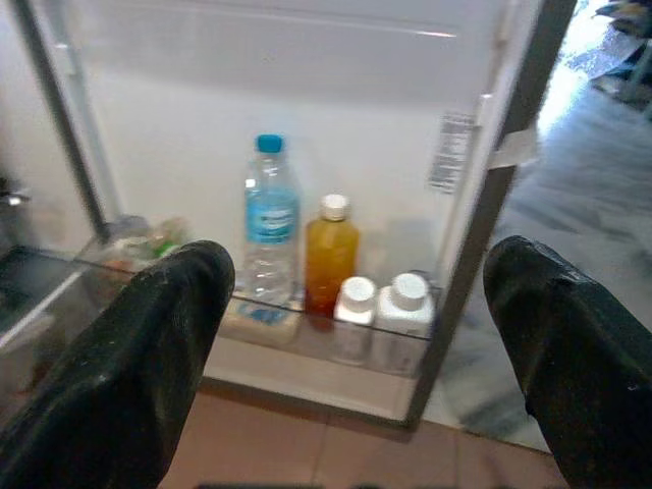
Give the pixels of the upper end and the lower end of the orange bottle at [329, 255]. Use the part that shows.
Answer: [340, 194] and [318, 315]
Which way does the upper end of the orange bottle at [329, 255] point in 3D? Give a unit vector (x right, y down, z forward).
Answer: (0.15, -0.87, -0.47)
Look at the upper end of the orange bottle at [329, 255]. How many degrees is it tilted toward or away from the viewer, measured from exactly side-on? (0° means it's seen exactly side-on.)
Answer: 30 deg toward
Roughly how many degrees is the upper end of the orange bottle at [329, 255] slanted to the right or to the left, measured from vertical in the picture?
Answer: 10 deg right
